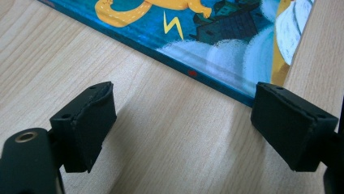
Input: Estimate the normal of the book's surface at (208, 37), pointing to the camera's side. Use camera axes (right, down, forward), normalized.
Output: x=0.02, y=-0.40, z=-0.92
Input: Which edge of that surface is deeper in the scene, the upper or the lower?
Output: The upper edge.
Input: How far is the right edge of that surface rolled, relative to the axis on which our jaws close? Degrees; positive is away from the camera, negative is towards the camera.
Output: 1
